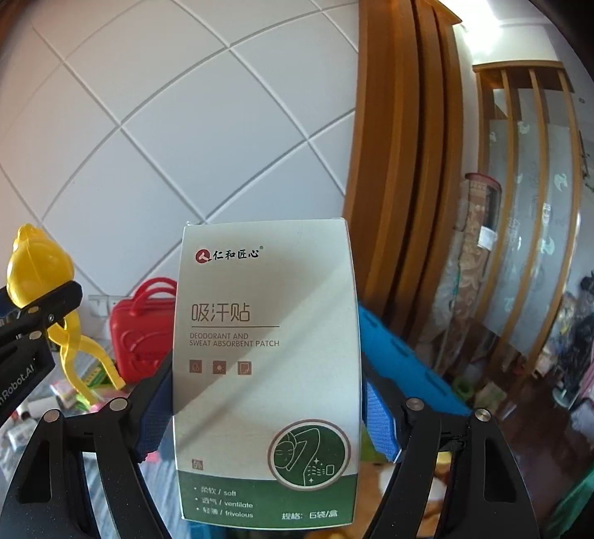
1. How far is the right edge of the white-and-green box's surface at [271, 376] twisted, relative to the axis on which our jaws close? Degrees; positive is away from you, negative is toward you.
-6
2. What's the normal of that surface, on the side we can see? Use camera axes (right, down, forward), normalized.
(0.00, -0.40, -0.92)
